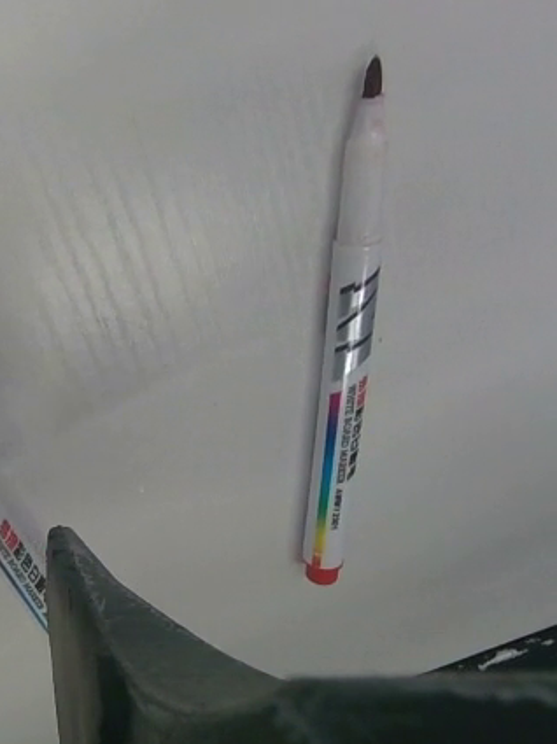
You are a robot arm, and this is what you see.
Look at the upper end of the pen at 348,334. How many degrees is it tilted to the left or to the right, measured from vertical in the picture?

to the right by 6 degrees

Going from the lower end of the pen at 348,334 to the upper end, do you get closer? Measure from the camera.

yes

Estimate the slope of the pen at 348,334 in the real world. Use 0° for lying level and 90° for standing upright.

3 degrees

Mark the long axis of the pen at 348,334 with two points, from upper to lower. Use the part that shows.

375,56 and 321,584

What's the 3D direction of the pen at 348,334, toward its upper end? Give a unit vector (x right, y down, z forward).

x=0.03, y=-0.91, z=-0.42

